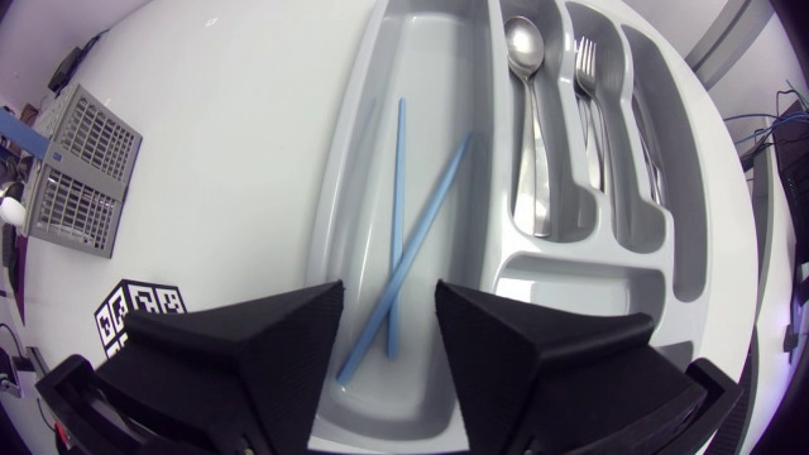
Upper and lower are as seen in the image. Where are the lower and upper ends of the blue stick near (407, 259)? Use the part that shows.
(340, 383) and (469, 131)
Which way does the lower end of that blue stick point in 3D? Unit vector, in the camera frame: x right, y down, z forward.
x=-0.45, y=0.87, z=-0.20
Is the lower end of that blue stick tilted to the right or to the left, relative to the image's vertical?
to the left
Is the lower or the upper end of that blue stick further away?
the upper end
